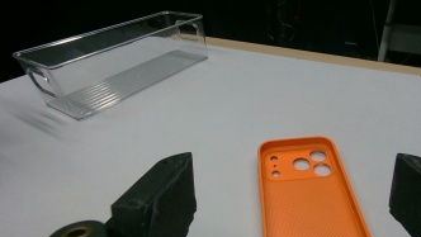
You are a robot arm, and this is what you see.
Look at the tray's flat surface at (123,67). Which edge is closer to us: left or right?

Left.

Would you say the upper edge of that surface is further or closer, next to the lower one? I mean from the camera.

Closer.

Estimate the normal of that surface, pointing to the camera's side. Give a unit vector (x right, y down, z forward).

[0.75, 0.34, -0.57]

